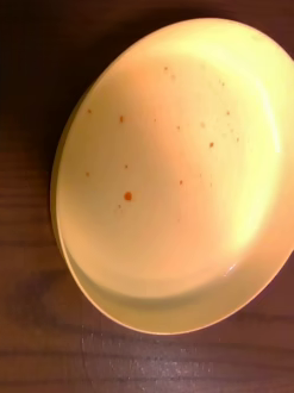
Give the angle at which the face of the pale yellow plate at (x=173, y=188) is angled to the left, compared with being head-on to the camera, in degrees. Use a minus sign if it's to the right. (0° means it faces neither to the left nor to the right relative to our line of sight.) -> -46
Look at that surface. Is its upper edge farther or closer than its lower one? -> closer
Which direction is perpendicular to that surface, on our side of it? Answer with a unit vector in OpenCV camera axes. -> (0.68, 0.12, -0.73)
